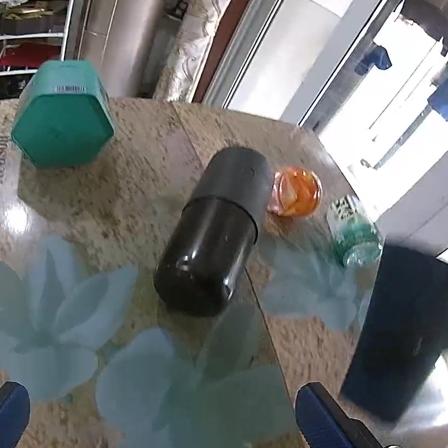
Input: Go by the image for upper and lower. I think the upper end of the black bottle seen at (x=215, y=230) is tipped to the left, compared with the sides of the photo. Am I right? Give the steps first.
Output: Ends: upper (x=252, y=149); lower (x=177, y=312)
Result: no
